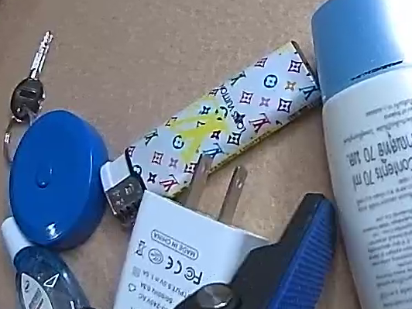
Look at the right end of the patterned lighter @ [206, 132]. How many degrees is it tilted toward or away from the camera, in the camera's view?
toward by 16°
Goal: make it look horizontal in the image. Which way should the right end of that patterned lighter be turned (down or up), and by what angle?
turn it down by 32°
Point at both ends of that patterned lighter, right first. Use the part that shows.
[311, 68] and [104, 198]
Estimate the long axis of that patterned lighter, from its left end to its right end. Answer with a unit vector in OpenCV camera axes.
x=0.82, y=-0.50, z=-0.28
